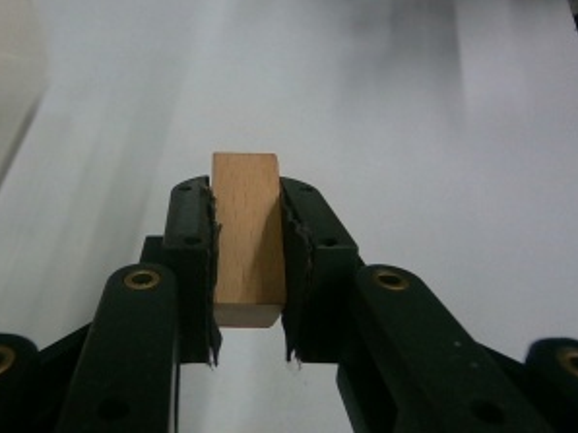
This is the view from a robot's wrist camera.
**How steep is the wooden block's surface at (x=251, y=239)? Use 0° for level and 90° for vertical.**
6°

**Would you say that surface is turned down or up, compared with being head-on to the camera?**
up

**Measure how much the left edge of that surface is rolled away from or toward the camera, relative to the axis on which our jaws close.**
2° away from the camera

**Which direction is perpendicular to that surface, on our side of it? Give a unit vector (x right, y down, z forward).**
(0.15, -0.48, -0.86)

